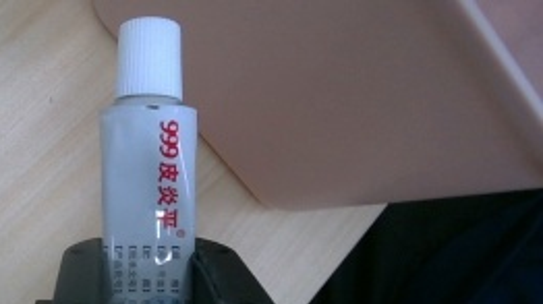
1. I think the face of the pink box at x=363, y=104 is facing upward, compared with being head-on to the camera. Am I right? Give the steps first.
Normal (right, down, forward): [-0.55, 0.67, -0.50]
Result: no
